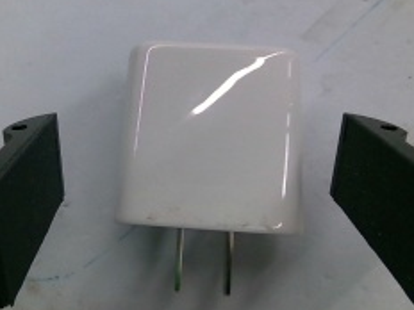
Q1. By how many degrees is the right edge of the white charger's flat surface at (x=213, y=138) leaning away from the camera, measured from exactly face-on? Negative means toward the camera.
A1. 5

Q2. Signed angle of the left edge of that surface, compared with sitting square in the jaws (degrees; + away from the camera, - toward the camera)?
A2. 2

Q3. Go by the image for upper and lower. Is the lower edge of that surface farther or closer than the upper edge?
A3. closer

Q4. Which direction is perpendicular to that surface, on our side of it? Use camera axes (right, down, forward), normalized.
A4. x=0.07, y=-0.20, z=-0.98

